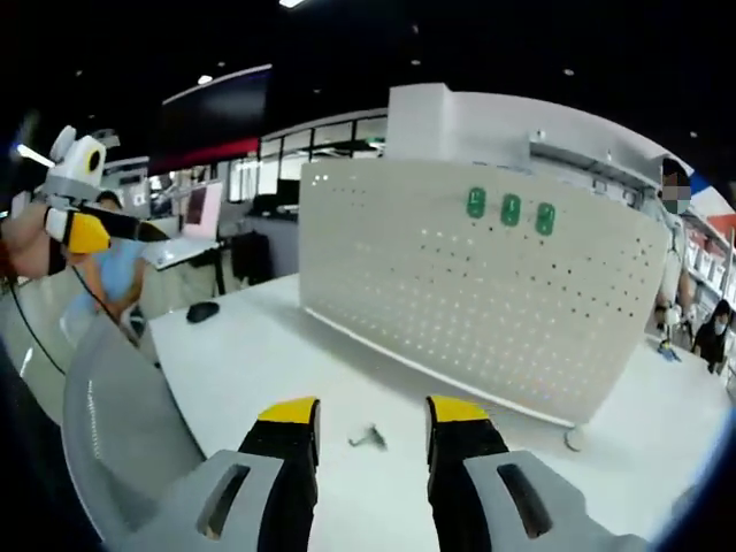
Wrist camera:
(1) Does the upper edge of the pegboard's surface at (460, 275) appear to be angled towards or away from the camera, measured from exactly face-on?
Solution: towards the camera
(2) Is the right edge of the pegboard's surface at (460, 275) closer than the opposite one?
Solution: yes
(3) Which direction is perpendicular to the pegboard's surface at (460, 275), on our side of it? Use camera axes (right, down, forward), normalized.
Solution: [-0.60, 0.22, -0.77]
